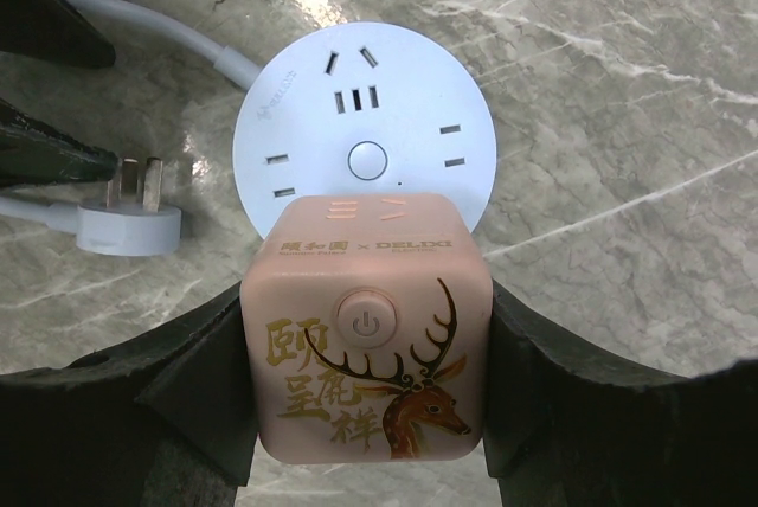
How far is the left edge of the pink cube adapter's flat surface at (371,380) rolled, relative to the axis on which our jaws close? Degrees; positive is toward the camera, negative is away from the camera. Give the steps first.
Normal (right, down, forward): [0.00, 0.31, -0.95]
Line between the fingertips: [1.00, 0.00, -0.03]
Result: 2
